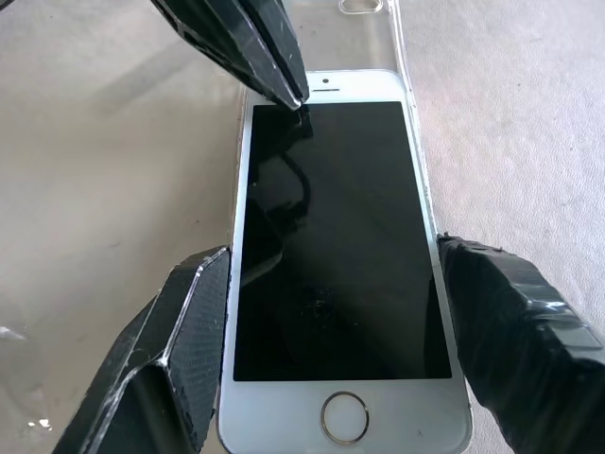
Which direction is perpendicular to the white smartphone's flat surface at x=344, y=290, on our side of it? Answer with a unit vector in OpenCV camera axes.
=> (-0.04, -0.48, -0.88)
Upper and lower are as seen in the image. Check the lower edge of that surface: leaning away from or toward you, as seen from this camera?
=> toward
